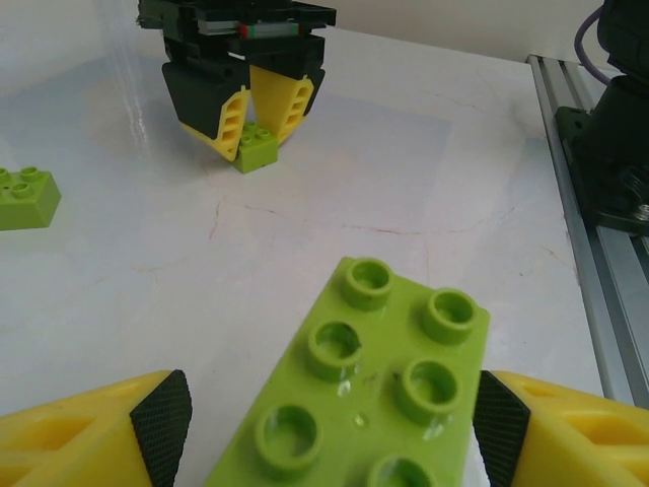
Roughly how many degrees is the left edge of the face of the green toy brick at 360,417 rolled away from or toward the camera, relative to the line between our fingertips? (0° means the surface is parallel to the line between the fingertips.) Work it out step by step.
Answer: Normal (right, down, forward): x=0.05, y=-0.73, z=-0.68
Line between the fingertips: x=1.00, y=-0.02, z=-0.02
Result: 4 deg toward the camera
